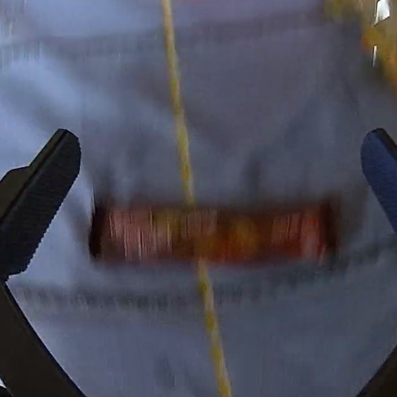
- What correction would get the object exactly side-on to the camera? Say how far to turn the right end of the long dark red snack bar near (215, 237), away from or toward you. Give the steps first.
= Ends: right (340, 230); left (90, 227)
Axis, left to right (right, down, forward): [1.00, 0.02, -0.06]
Result: Turn it 1° away from me.
